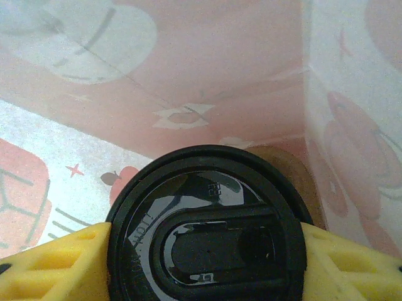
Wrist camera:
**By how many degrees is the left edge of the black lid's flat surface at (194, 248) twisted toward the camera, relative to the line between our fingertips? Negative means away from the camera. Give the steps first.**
Normal (right, down, forward): [-0.13, -0.40, -0.91]
Line between the fingertips: [1.00, 0.01, 0.00]
Result: -7

